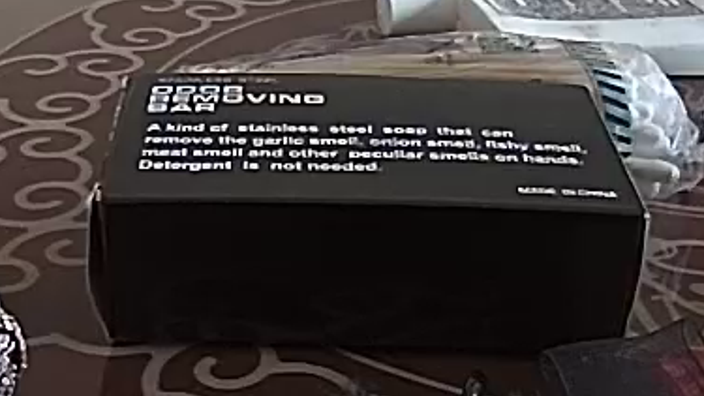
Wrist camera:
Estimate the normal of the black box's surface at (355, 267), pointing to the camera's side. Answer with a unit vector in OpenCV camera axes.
x=0.04, y=0.48, z=-0.88

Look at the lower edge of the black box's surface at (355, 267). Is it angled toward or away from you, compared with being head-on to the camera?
away

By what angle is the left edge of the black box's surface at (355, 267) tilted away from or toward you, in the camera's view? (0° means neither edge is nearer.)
toward by 3 deg

